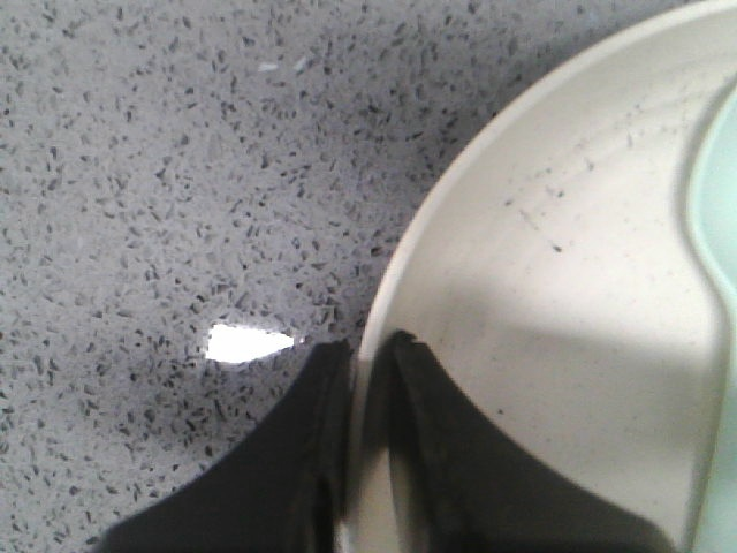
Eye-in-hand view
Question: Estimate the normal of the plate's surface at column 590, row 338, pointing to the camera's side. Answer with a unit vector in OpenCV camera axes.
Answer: (-0.04, 0.09, -1.00)

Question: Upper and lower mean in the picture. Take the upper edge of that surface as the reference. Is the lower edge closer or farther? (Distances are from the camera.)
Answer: Farther.

